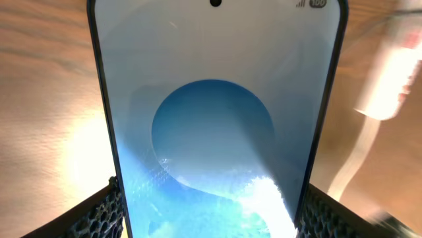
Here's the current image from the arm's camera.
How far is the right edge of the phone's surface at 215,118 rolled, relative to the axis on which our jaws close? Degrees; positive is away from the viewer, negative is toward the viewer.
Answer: -1
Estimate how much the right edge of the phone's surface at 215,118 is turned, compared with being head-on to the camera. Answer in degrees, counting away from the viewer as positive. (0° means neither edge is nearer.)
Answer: 0
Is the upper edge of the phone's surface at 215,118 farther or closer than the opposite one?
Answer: Closer
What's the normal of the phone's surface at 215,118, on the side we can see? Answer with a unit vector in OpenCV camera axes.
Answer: x=-0.03, y=0.37, z=-0.93
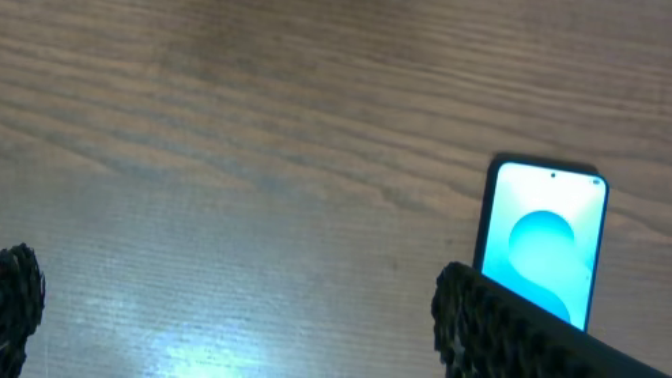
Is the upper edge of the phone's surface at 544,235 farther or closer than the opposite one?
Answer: Closer
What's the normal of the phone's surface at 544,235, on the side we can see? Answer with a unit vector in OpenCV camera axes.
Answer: x=0.22, y=0.12, z=-0.97
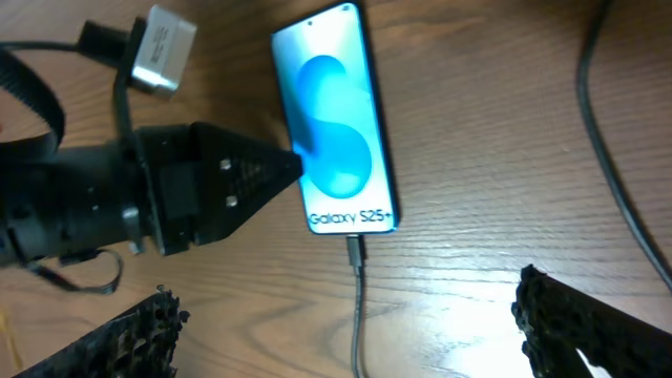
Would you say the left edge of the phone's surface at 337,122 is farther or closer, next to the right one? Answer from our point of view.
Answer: Farther
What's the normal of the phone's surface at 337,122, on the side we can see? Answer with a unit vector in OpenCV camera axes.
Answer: x=-0.47, y=0.23, z=-0.85
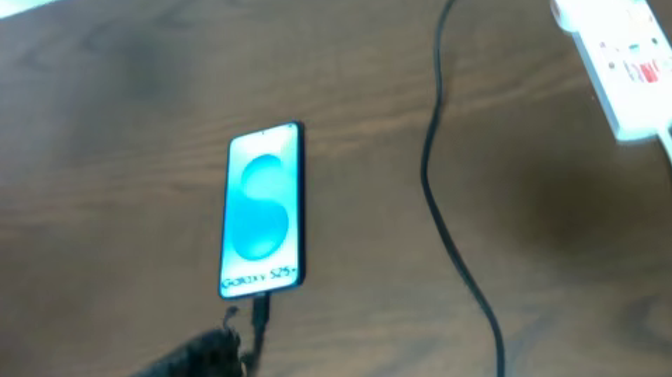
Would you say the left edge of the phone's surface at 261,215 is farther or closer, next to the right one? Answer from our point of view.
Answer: Farther
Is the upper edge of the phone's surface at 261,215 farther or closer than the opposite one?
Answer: Farther
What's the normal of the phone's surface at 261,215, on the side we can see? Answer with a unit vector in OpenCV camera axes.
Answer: x=-0.42, y=-0.35, z=-0.84
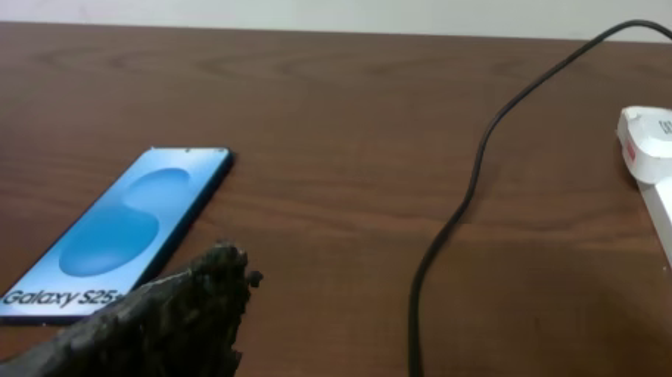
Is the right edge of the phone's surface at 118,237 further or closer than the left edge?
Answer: Closer
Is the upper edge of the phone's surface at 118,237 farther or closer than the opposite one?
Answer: Farther
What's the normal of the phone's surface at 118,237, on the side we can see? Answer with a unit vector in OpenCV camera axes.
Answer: x=-0.17, y=-0.75, z=-0.64
